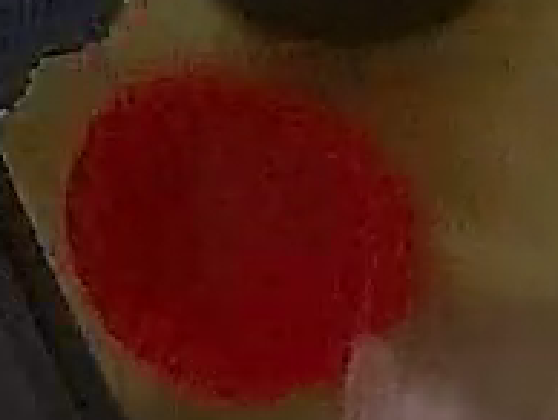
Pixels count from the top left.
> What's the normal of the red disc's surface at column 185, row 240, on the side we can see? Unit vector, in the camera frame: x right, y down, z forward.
x=-0.37, y=0.16, z=-0.92
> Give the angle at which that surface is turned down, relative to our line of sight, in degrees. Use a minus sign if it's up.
11
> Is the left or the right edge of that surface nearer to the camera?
right
